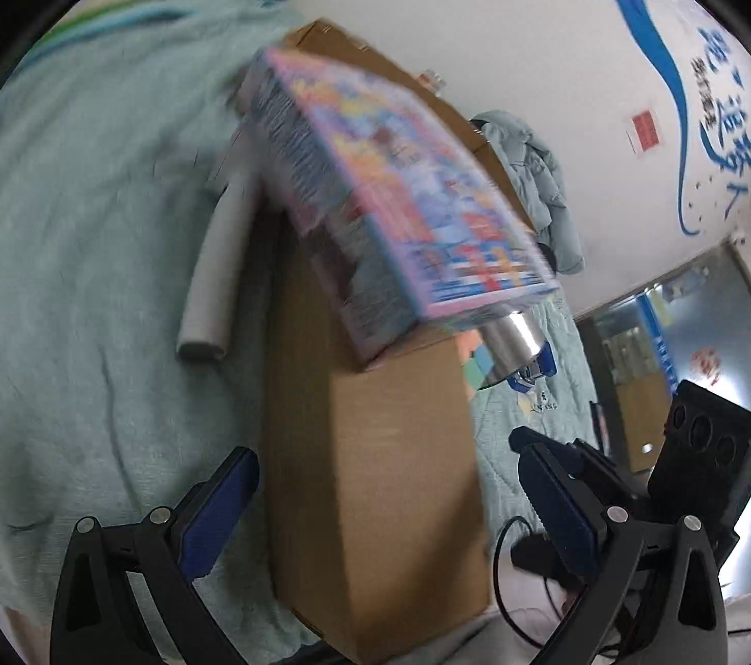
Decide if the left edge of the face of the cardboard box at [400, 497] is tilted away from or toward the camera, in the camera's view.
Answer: Toward.
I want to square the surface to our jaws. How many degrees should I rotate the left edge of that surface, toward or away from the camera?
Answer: Turn it away from the camera by 35 degrees.
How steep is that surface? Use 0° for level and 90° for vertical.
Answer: 4 degrees.
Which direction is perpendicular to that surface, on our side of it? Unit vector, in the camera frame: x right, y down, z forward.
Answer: (0.56, -0.41, -0.72)
